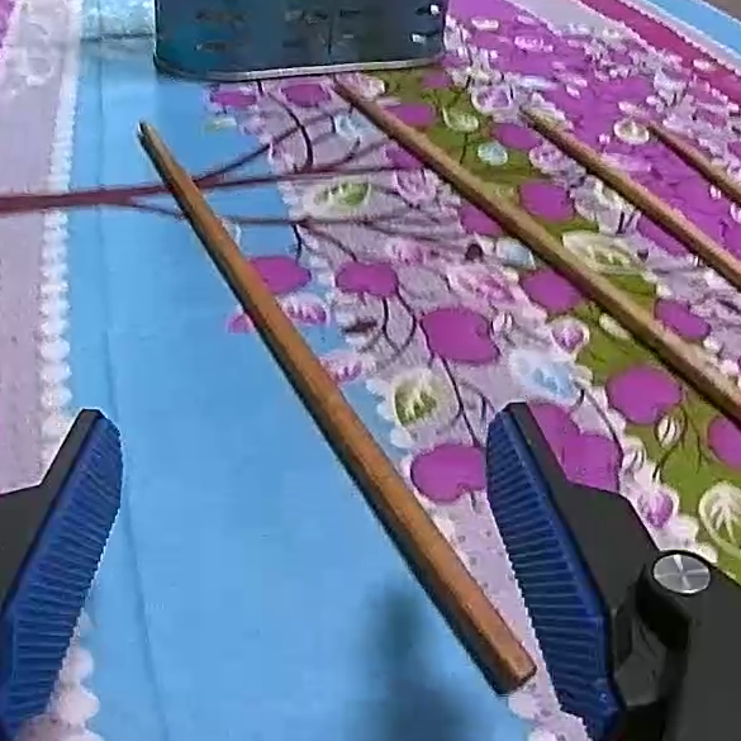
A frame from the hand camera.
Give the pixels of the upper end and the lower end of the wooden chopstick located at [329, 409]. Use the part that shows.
[142, 124] and [523, 684]
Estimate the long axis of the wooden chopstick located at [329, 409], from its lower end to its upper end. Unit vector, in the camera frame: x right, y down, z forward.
(-0.49, -0.64, 0.60)
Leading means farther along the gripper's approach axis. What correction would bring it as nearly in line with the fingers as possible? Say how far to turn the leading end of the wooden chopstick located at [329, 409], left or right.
turn it 26 deg right
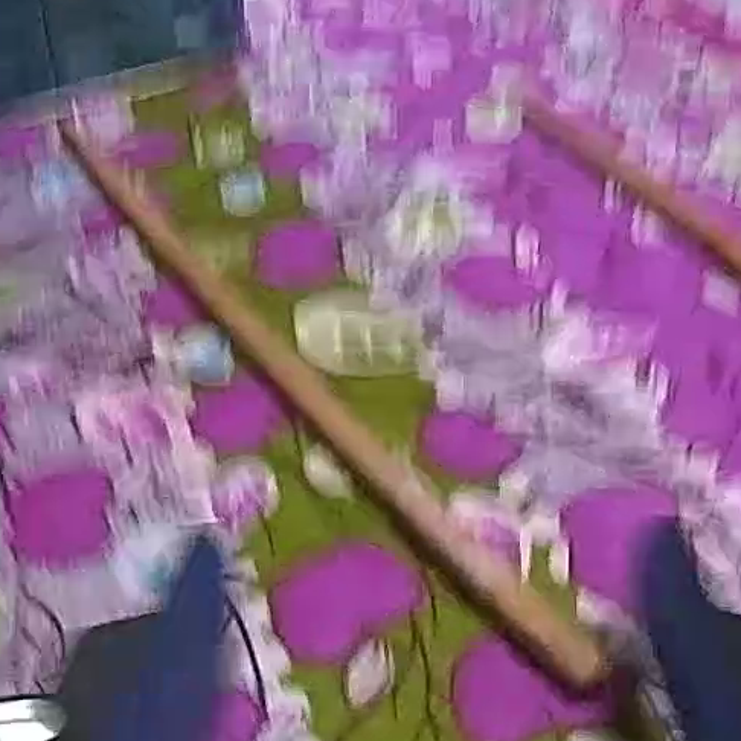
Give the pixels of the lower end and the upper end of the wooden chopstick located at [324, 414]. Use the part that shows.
[599, 690] and [63, 125]
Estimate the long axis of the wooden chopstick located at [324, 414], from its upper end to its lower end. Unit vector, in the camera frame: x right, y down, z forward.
(0.54, 0.51, -0.67)
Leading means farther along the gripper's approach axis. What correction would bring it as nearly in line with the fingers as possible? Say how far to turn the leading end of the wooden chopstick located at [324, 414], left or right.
turn it 36 deg right
